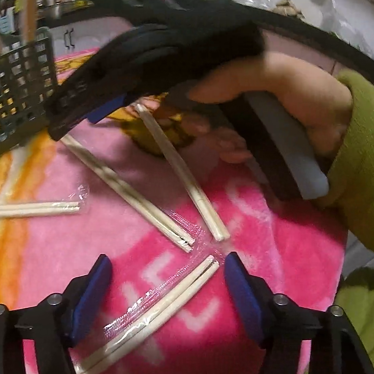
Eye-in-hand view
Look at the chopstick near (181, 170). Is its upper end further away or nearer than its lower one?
Further away
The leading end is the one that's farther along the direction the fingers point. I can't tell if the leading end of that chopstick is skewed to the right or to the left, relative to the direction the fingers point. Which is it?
To the left
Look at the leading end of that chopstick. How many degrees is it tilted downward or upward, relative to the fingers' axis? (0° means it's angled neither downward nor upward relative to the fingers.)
Upward by 37 degrees
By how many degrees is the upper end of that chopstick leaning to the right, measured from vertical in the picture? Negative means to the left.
-32
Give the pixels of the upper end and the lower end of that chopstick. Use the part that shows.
(136, 102) and (224, 240)
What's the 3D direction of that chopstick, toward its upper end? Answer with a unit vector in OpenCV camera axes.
[-0.41, -0.69, 0.60]
